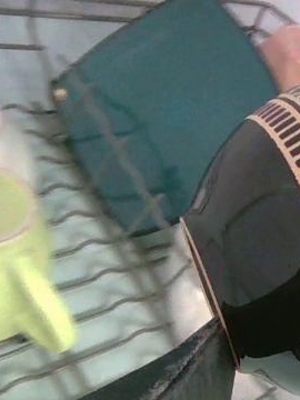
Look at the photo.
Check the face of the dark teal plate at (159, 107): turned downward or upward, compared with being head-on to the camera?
Up.
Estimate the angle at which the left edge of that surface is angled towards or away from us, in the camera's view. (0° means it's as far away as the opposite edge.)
Away by 33°.
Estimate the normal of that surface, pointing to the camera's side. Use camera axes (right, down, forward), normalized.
x=-0.54, y=-0.17, z=-0.83
